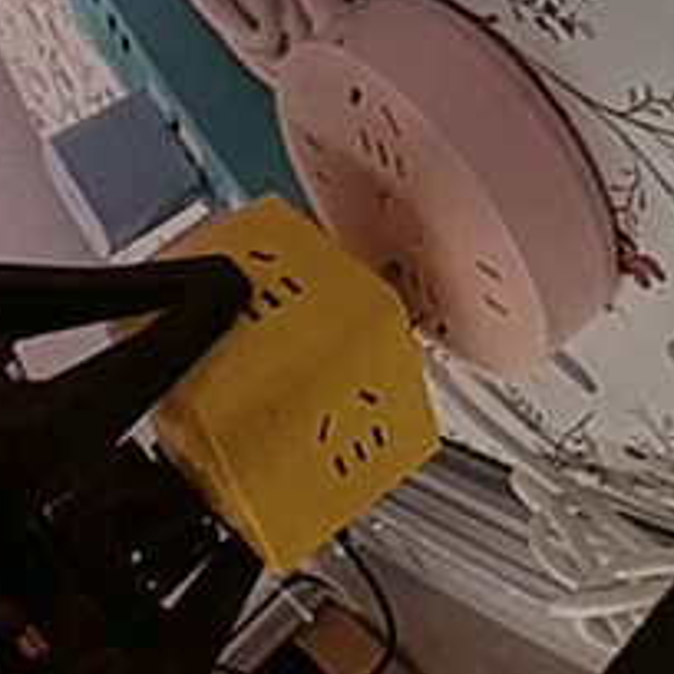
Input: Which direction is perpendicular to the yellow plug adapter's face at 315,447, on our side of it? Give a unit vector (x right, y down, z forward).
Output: x=0.58, y=0.48, z=-0.65
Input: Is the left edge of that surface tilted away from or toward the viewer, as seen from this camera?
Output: toward the viewer
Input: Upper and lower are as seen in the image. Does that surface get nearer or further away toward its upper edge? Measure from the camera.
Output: nearer
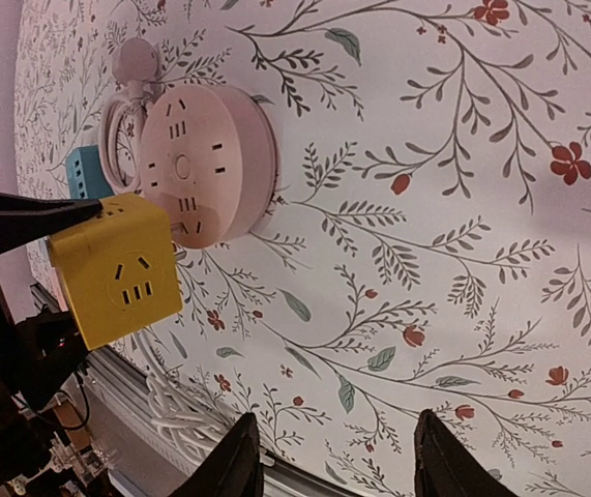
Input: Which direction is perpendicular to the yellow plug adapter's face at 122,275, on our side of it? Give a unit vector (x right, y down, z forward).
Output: x=0.71, y=0.29, z=-0.64
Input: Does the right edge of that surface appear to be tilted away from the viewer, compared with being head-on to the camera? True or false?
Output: true
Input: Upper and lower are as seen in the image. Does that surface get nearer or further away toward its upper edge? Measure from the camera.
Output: nearer
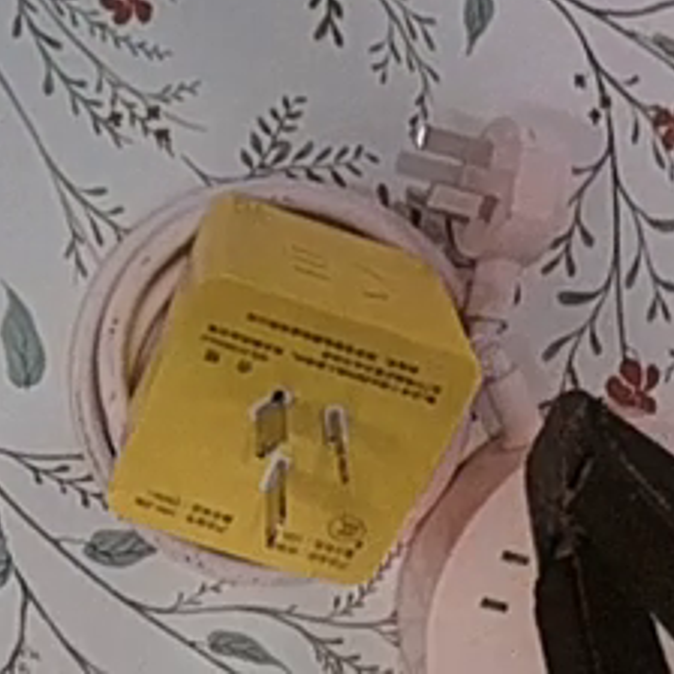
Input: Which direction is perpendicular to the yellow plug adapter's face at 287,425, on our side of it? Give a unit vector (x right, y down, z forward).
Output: x=0.08, y=0.39, z=-0.92
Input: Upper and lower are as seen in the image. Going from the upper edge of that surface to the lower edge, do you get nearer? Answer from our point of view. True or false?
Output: false
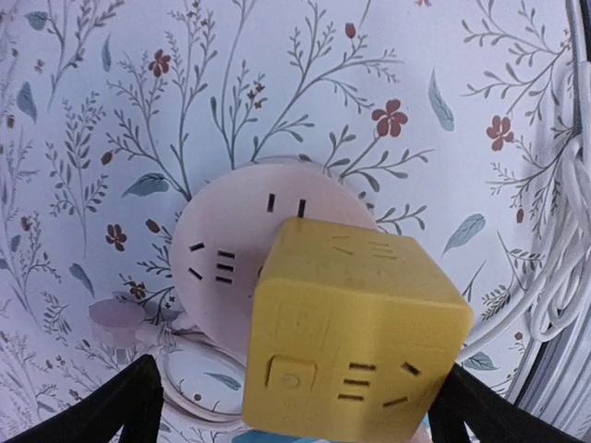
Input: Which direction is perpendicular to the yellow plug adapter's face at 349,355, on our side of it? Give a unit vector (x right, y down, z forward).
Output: x=-0.10, y=0.24, z=-0.97
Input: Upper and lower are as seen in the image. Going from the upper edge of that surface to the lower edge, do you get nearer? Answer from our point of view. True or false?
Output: false
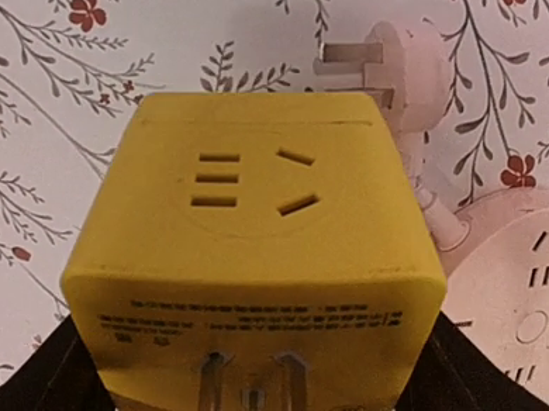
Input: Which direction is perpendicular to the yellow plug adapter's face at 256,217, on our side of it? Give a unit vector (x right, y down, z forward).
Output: x=0.03, y=-0.74, z=-0.68
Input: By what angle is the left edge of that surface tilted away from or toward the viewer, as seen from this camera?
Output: toward the viewer by 1 degree
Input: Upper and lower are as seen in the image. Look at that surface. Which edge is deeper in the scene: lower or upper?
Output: the upper edge
